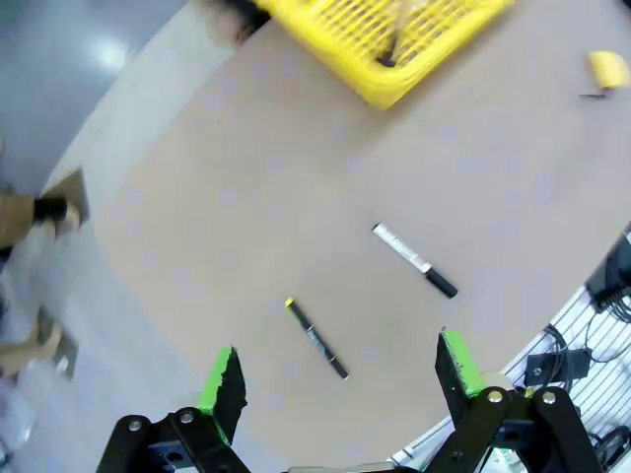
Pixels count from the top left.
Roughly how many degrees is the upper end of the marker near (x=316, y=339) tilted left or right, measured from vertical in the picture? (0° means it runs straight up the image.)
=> left by 36°
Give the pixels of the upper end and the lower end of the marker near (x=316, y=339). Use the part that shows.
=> (x=287, y=298) and (x=346, y=378)
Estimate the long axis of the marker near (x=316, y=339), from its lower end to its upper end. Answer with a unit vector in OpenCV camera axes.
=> [-0.58, -0.81, 0.07]
